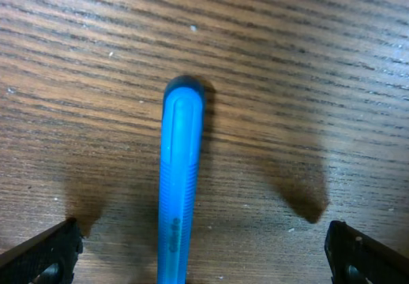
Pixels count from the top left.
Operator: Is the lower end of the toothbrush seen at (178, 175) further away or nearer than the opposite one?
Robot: further away
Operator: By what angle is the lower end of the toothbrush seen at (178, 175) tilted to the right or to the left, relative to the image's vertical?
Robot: left by 5°
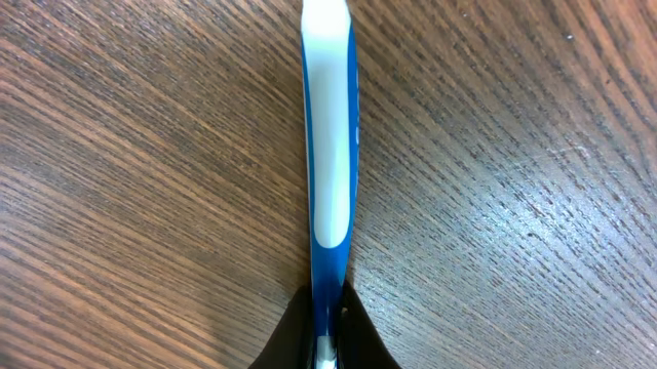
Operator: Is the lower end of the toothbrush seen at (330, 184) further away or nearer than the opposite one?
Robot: further away
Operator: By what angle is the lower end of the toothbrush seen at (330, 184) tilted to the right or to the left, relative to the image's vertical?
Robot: left by 1°
